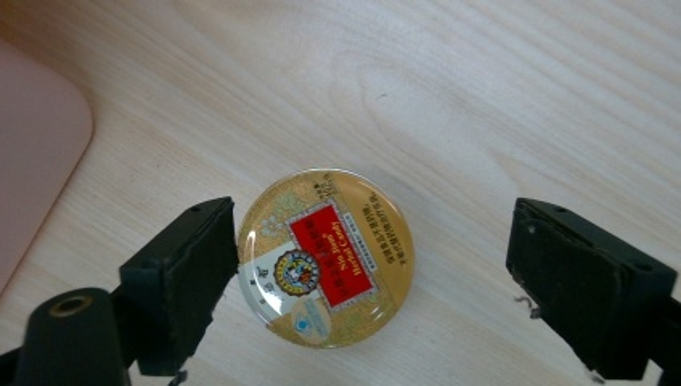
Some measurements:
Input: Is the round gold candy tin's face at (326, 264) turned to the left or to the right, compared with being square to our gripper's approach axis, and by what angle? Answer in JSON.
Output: {"direction": "left", "degrees": 1}
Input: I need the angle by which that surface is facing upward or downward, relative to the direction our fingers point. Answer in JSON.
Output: {"direction": "up", "degrees": 16}
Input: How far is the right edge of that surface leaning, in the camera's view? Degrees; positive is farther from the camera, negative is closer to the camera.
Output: -2
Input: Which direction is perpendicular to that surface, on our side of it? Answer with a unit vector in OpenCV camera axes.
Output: x=0.00, y=0.04, z=-1.00
